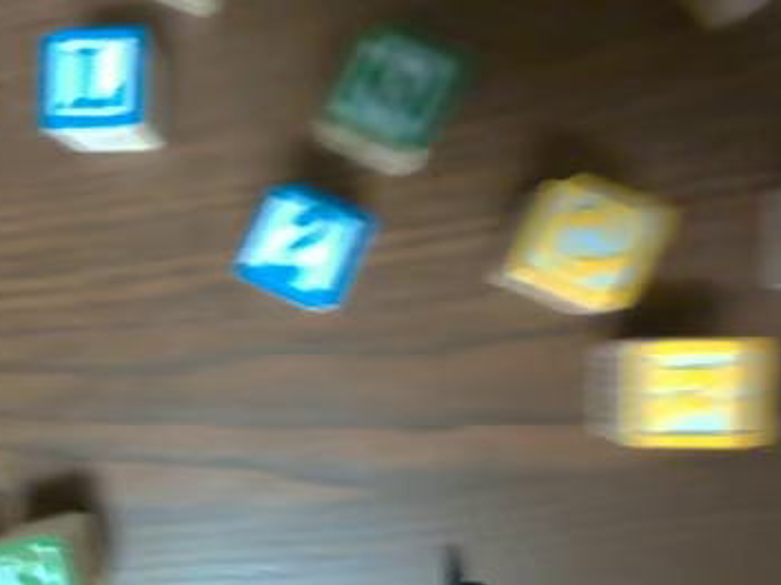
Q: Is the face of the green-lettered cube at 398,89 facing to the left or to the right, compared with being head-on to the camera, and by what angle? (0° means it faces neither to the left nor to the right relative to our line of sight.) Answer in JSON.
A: {"direction": "right", "degrees": 2}
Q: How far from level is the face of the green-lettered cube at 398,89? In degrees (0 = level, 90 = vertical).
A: 2 deg
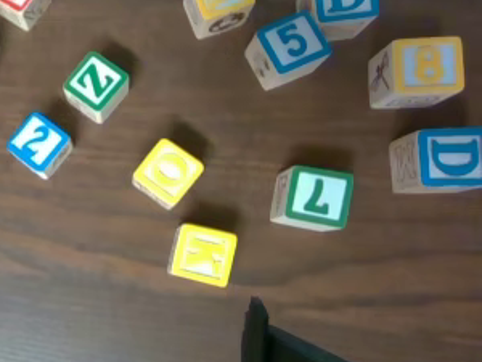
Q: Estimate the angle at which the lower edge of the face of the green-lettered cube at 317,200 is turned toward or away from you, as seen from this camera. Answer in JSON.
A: {"direction": "toward", "degrees": 8}
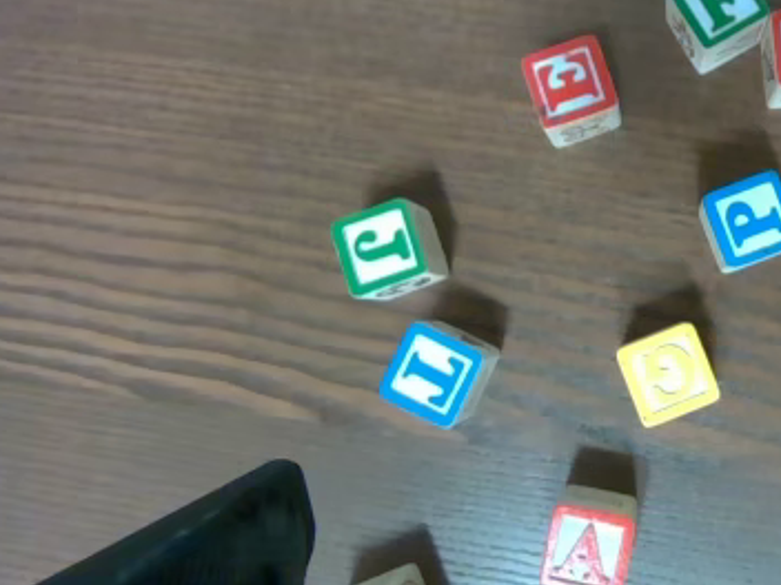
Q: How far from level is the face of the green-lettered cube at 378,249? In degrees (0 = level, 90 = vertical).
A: 1 deg
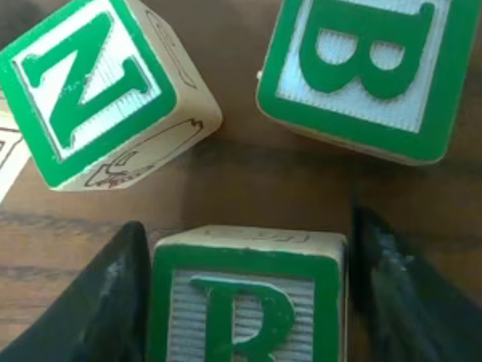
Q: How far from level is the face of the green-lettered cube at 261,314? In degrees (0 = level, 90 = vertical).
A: 4 deg
